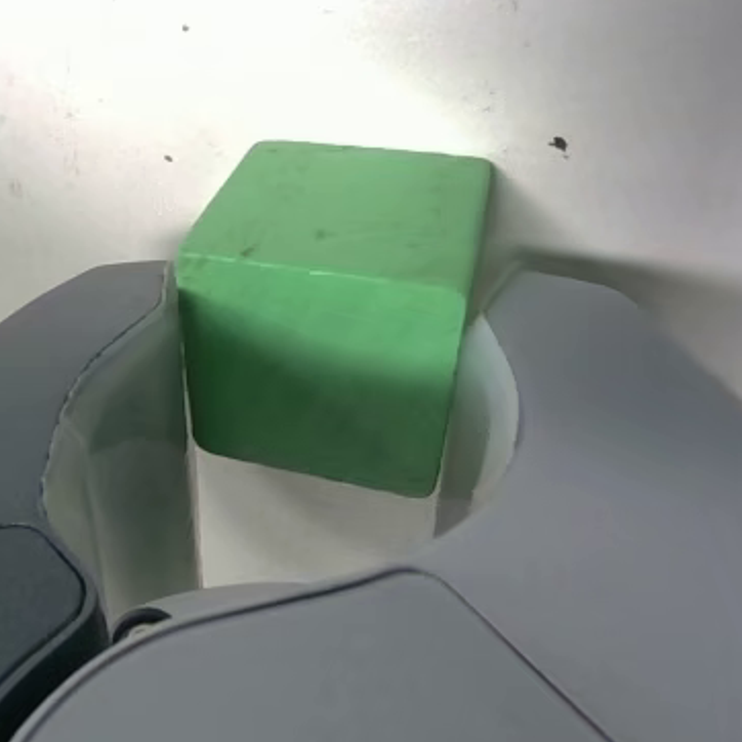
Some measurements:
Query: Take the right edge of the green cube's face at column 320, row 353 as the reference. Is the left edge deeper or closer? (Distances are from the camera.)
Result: Deeper
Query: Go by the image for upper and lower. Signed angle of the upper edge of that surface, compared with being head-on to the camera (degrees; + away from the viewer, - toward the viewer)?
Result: -30
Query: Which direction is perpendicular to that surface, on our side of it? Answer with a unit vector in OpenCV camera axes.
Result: x=-0.20, y=0.50, z=-0.84
